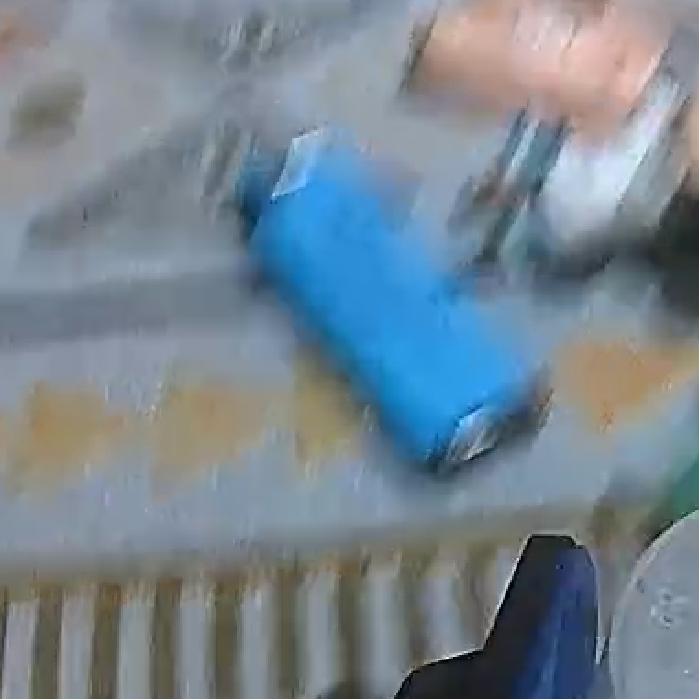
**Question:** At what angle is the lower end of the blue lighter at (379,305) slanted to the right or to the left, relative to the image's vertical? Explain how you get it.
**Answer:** Ends: lower (497,456); upper (267,151)
Result: 37° right

